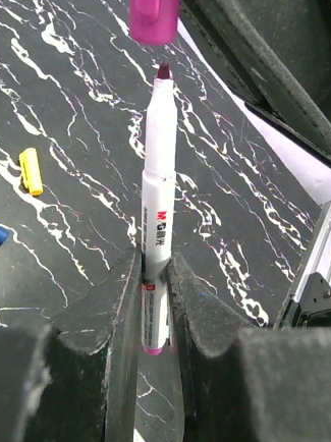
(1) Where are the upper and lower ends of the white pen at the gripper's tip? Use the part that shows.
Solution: (165,62) and (151,354)
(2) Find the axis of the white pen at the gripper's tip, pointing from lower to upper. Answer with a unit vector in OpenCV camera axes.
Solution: [0.05, -0.75, -0.66]
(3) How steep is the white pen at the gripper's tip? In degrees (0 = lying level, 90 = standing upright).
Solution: 51 degrees.
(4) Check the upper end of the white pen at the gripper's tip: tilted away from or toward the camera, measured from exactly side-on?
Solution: Toward the camera.
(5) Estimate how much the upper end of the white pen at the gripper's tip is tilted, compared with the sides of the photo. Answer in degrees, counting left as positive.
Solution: -3
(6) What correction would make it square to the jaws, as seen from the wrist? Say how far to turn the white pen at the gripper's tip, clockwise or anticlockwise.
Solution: Turn it 2 degrees anticlockwise.
